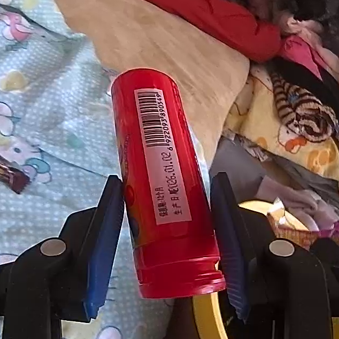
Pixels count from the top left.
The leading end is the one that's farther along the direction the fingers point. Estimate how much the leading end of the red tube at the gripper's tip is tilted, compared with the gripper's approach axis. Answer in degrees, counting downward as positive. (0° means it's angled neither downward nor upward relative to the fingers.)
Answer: -40
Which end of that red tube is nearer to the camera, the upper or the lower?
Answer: The lower end.
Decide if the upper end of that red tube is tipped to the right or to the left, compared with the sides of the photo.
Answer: To the left.
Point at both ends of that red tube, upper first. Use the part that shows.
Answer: (139, 68) and (183, 298)
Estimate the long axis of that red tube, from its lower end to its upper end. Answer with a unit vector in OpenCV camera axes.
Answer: (-0.19, -0.90, 0.39)
